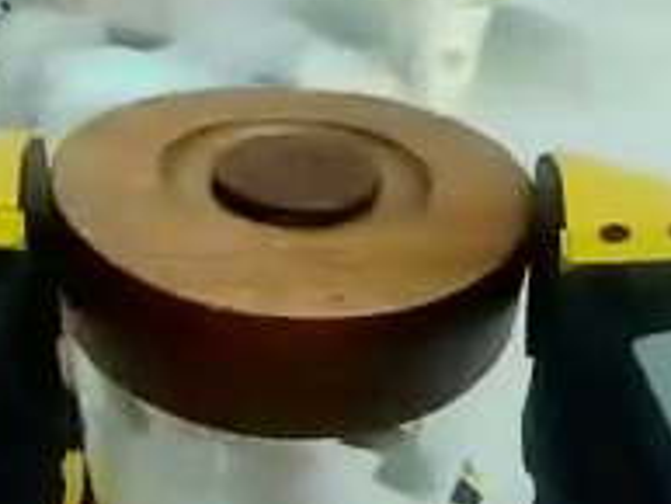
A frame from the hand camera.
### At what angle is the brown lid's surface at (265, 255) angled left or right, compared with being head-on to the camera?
5 degrees right.

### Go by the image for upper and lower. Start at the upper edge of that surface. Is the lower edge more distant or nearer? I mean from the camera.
Nearer.

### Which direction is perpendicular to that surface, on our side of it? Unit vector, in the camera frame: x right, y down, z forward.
[0.09, -0.77, -0.64]

